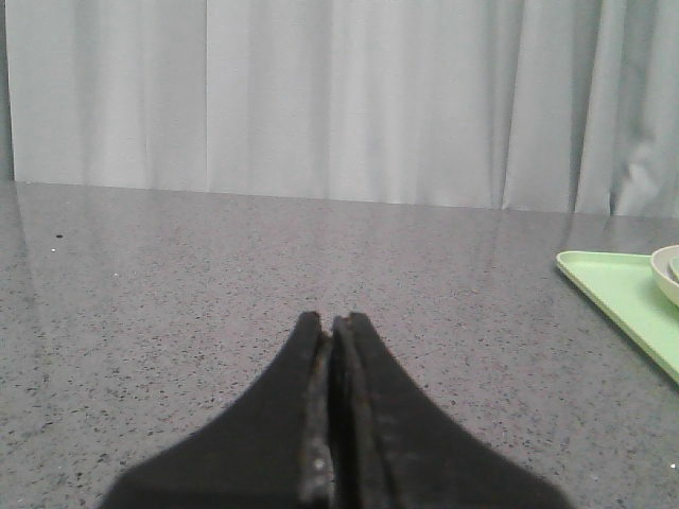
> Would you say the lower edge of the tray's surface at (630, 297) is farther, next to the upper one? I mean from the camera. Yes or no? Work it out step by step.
Normal (right, down, forward): x=0.04, y=-0.95, z=-0.32
Result: No.
